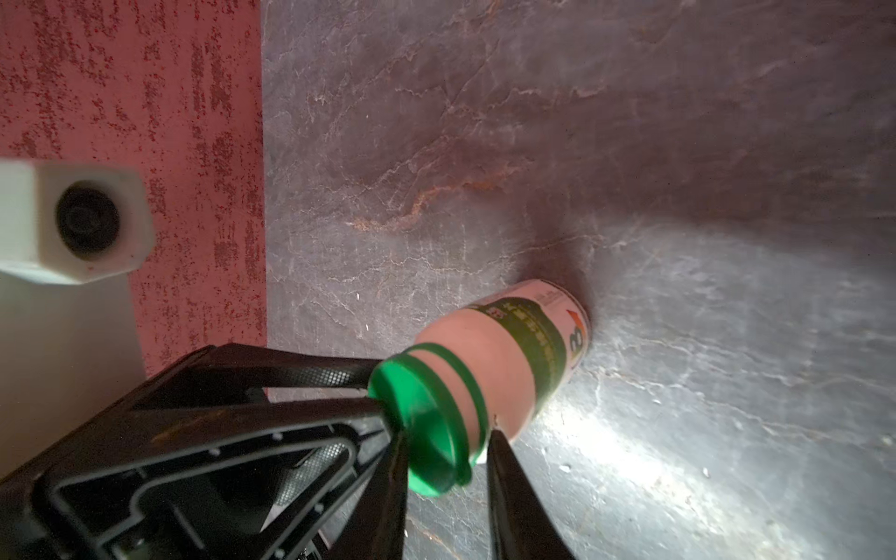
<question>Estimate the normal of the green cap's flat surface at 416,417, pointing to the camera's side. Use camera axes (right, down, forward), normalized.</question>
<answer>x=-0.62, y=0.06, z=-0.78</answer>
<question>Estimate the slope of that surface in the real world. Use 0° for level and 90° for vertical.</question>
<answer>6°</answer>
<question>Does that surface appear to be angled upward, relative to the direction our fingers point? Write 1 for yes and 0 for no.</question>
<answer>1</answer>
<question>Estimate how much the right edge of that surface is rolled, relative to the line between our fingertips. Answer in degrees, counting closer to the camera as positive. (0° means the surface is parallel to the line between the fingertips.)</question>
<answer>40</answer>
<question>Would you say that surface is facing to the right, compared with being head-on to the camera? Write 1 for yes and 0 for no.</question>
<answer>0</answer>
